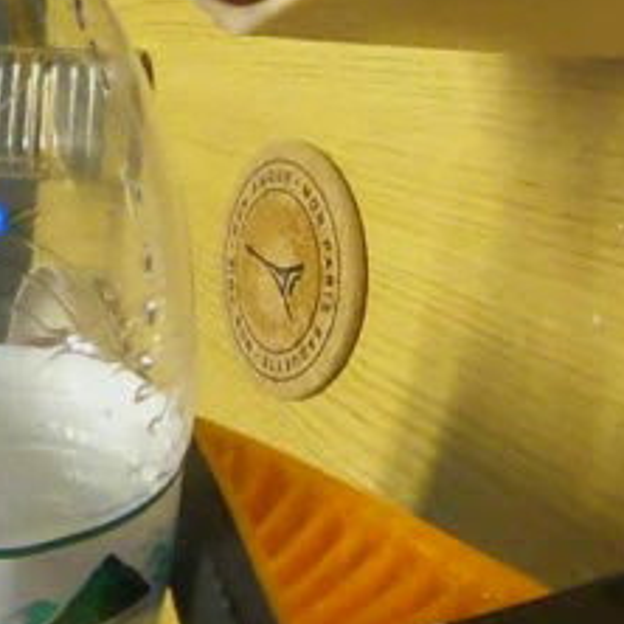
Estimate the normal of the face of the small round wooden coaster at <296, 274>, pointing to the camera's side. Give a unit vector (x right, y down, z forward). x=-0.85, y=0.07, z=-0.53
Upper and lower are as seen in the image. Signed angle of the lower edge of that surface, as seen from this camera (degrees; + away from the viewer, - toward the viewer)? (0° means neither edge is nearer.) 6
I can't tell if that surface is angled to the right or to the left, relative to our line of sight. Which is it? left
